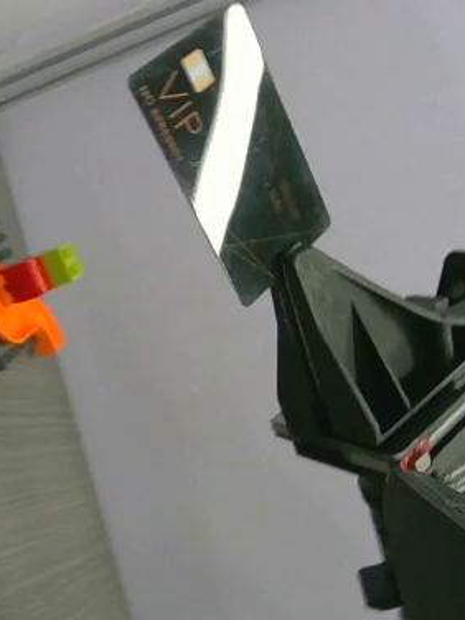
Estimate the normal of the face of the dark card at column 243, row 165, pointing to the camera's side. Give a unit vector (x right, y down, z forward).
x=0.62, y=0.18, z=-0.76

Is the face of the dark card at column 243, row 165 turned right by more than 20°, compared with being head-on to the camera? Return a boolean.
True

